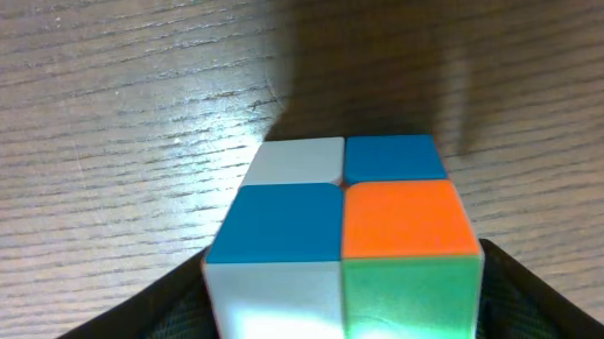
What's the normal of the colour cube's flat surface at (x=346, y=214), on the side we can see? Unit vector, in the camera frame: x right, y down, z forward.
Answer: (-0.09, -0.86, -0.50)
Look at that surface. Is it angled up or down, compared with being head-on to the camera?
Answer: Up.
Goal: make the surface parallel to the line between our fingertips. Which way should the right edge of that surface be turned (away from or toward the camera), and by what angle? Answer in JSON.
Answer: {"turn": "away", "degrees": 2}
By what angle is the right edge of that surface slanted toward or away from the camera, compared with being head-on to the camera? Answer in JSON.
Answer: {"direction": "toward", "degrees": 4}
